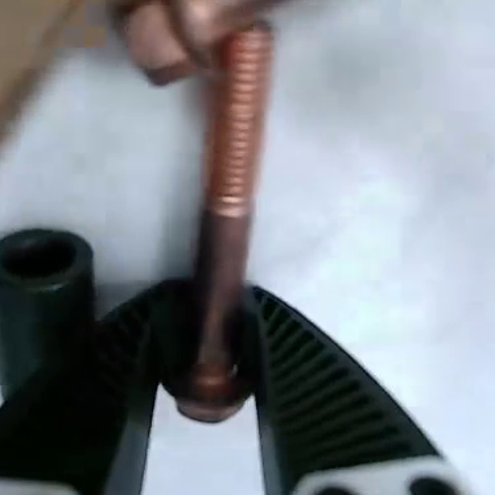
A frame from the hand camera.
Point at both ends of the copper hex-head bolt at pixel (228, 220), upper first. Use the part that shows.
(250, 21) and (205, 421)
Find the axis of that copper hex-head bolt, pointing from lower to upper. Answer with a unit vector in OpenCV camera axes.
(0.12, -0.93, -0.36)
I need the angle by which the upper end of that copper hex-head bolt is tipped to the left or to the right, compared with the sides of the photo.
Right by 6°.
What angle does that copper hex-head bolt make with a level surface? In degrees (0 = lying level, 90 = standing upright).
12°.
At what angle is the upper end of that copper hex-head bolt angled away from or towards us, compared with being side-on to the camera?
Towards by 21°.
